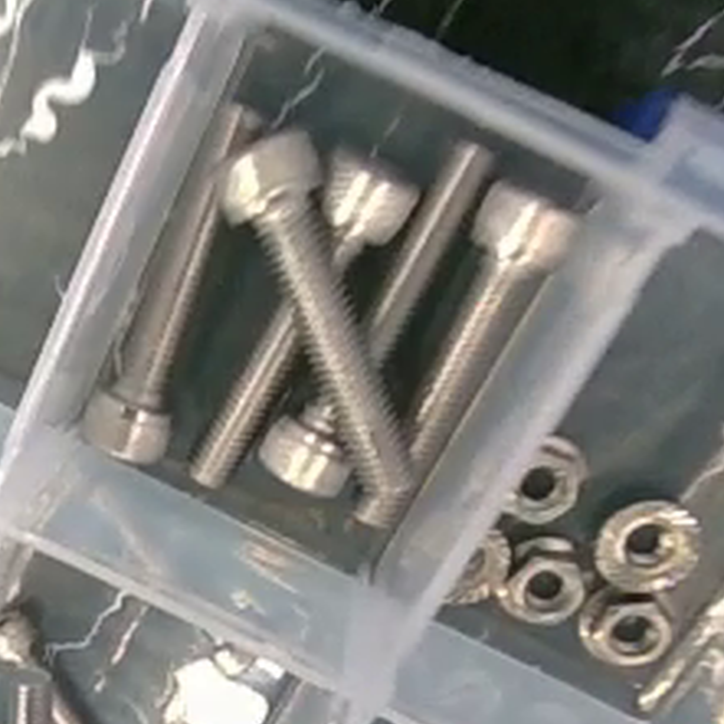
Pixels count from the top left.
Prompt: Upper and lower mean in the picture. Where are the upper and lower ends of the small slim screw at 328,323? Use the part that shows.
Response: 257,143 and 395,496

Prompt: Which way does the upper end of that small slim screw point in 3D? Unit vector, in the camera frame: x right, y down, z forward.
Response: x=-0.37, y=-0.90, z=-0.22

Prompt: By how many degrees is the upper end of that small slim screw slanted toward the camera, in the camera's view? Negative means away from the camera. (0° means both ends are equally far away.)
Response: 11

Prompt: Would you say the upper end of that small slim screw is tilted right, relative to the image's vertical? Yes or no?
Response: No

